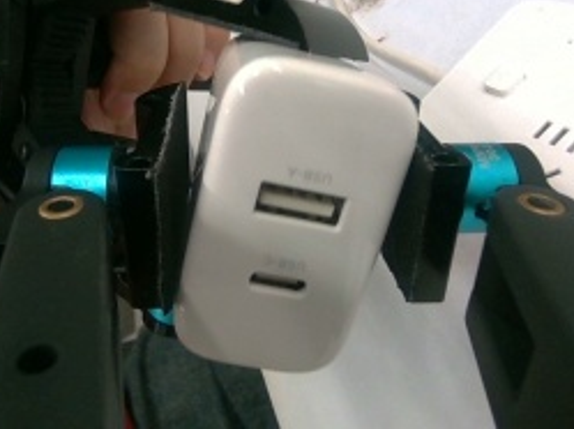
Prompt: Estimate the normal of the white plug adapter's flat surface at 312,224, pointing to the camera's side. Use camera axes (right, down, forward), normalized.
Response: (0.09, 0.37, -0.92)

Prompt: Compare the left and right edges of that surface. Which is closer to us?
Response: left

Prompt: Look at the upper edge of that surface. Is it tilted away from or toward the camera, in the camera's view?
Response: toward

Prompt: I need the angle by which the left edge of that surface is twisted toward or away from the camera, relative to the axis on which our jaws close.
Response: away by 1°

